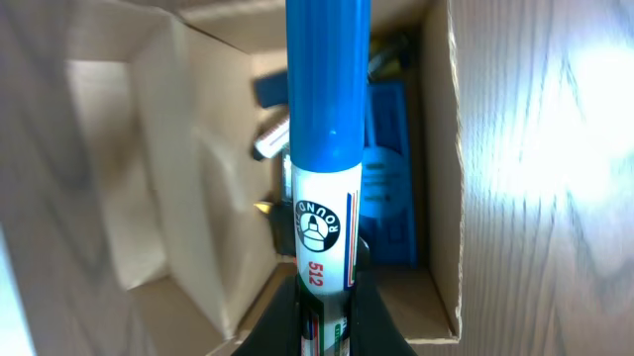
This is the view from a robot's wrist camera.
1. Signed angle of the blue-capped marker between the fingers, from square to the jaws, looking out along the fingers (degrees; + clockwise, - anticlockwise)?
-1
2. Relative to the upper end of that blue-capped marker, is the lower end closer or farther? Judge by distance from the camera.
farther
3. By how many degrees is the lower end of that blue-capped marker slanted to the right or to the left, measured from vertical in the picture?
0°
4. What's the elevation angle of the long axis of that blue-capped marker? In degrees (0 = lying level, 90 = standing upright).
10°
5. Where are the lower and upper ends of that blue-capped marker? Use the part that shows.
<326, 355> and <325, 0>
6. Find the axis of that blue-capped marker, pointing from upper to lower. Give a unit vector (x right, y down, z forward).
(0.01, 0.93, 0.36)
